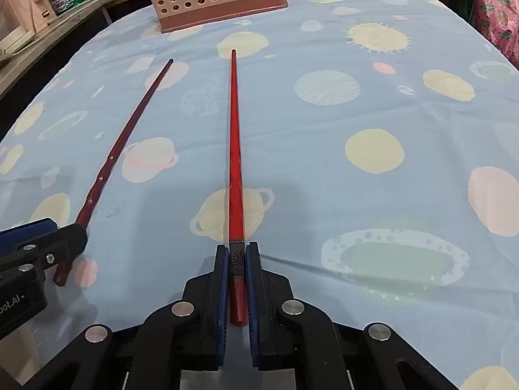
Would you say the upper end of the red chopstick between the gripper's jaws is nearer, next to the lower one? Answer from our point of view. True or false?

false

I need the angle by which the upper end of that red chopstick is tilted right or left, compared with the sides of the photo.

left by 1°

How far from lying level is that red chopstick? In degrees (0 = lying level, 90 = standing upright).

2°

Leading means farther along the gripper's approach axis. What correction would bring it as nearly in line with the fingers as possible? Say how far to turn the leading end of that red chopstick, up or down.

turn it down by 36°

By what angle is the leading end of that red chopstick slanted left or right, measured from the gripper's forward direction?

left by 2°

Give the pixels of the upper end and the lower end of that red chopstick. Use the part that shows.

(233, 49) and (238, 326)

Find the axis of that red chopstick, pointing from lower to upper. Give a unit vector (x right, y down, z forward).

(-0.07, -0.79, 0.60)

